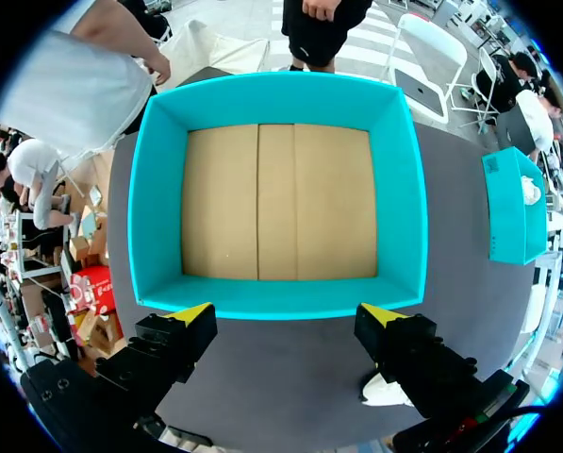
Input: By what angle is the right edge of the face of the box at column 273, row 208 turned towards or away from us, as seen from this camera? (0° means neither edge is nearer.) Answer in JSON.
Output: {"direction": "towards", "degrees": 3}
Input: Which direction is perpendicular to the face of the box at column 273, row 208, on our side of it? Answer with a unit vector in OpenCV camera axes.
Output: [-0.01, -0.02, -1.00]
